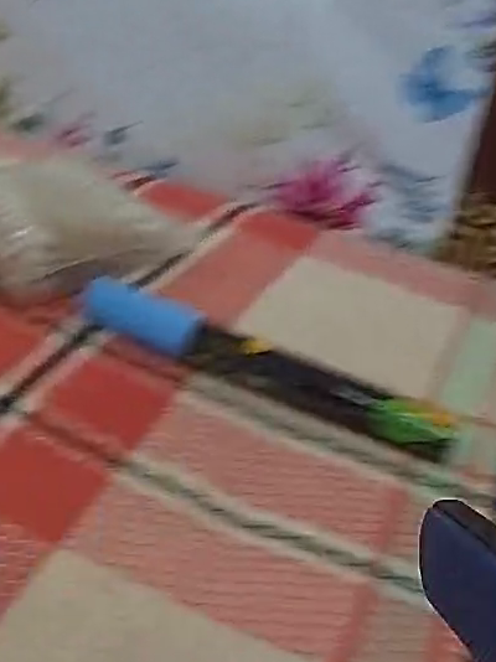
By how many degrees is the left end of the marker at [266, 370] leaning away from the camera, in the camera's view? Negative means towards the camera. 7
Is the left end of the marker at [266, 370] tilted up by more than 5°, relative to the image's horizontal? Yep.
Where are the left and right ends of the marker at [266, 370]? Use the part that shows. [79, 293] and [454, 445]
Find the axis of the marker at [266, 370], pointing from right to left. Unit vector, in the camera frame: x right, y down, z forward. [-0.92, -0.37, 0.16]
